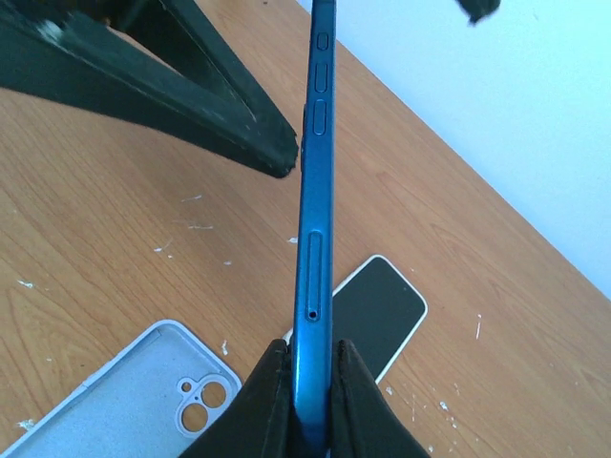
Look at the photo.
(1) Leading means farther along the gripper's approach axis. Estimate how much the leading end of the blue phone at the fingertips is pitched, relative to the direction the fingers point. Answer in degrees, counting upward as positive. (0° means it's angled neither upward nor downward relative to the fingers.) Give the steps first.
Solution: Ends: upper column 323, row 0; lower column 308, row 455
Axis, lower to upper (right, down, forward): x=0.04, y=-0.91, z=0.42
Fingers: x=0.01, y=-0.47, z=0.88
Result: 37
